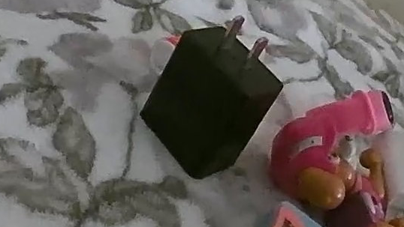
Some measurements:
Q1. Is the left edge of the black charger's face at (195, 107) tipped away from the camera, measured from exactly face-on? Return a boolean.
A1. true

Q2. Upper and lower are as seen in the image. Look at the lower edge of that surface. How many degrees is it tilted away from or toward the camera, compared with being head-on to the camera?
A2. 14° away

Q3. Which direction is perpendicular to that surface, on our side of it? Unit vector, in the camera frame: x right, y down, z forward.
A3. (-0.65, 0.19, -0.74)

